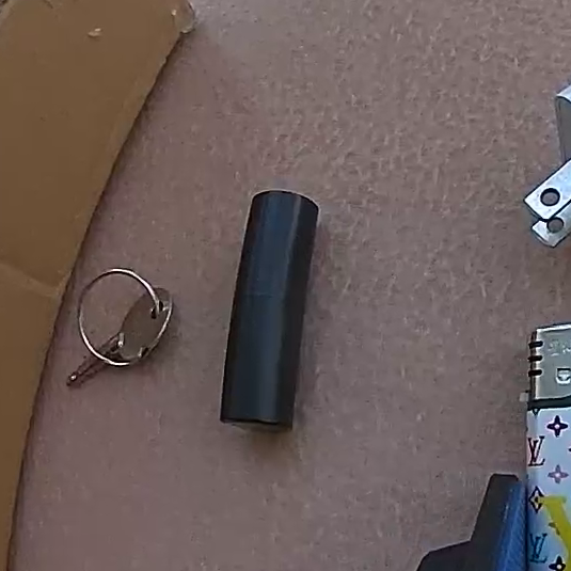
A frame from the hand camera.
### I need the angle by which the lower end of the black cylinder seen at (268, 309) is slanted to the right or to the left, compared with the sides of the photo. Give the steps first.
Ends: lower (256, 428); upper (288, 190)
Result: 8° to the left

